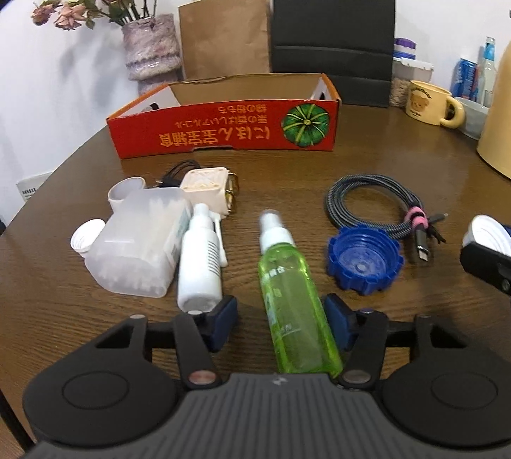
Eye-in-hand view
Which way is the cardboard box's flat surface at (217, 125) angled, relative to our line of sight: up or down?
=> Down.
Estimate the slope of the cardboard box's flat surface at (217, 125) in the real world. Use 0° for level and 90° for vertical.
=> 87°.
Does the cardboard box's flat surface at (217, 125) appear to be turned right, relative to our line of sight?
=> Nope.
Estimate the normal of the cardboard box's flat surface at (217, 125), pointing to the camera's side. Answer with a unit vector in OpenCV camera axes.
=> (-0.12, 0.71, -0.69)
